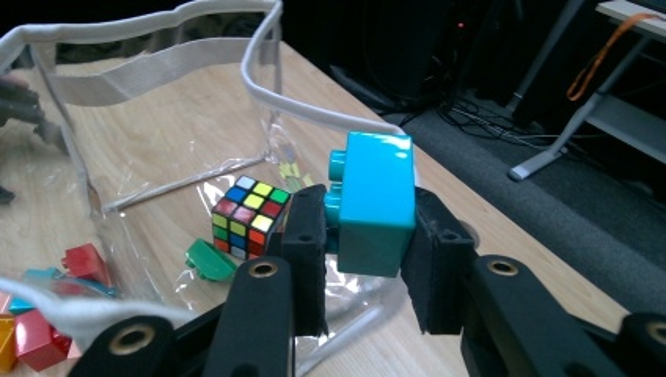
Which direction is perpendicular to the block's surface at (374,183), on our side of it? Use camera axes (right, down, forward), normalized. [-0.05, -0.65, -0.76]
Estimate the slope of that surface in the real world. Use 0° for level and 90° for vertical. 14°
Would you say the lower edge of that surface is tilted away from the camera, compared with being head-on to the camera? No
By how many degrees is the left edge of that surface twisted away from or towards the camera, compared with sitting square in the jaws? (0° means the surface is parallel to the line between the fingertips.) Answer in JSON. {"direction": "away", "degrees": 3}
